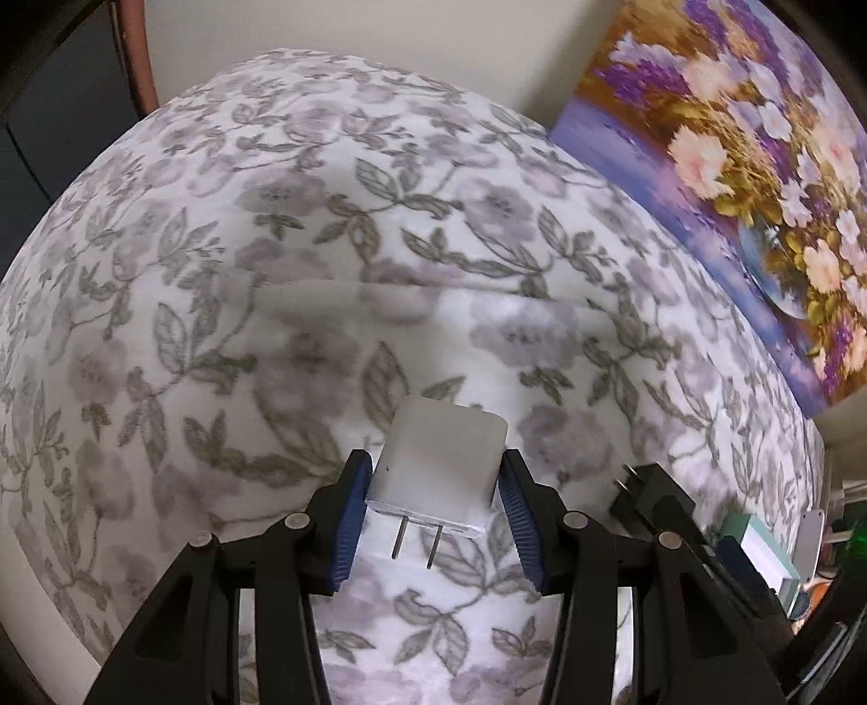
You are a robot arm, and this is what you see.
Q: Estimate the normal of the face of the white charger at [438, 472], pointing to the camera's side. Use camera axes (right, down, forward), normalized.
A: (0.08, -0.48, -0.87)
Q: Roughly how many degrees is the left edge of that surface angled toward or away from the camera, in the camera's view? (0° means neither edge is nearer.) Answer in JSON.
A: {"direction": "toward", "degrees": 6}
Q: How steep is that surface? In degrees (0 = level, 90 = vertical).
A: 10 degrees
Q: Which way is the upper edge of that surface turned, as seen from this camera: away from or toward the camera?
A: away
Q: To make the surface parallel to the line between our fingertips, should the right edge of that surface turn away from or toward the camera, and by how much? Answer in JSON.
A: {"turn": "toward", "degrees": 4}
